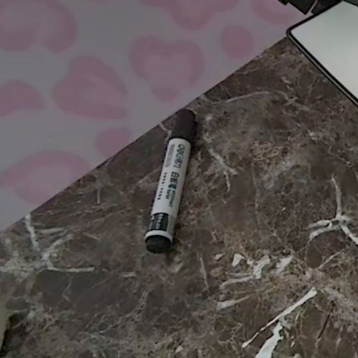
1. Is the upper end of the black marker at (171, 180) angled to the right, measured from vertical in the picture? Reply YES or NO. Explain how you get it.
Ends: upper (188, 109); lower (154, 252)
Result: YES
